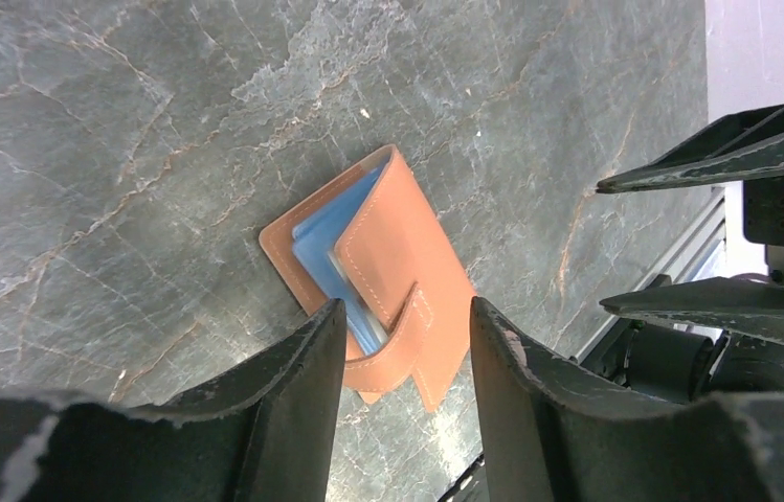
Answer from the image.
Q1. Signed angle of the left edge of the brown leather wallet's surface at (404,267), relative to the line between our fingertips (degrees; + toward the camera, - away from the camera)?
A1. 58

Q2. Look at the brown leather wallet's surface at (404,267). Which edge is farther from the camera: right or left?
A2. The right edge

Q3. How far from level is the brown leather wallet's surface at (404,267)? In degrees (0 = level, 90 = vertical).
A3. 22°

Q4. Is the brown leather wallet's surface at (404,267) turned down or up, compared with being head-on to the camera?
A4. Up

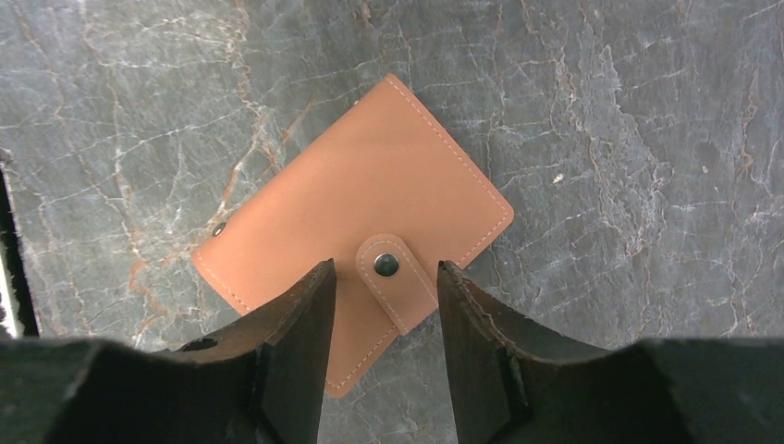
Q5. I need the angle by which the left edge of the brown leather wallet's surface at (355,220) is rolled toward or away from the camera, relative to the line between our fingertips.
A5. 5° toward the camera

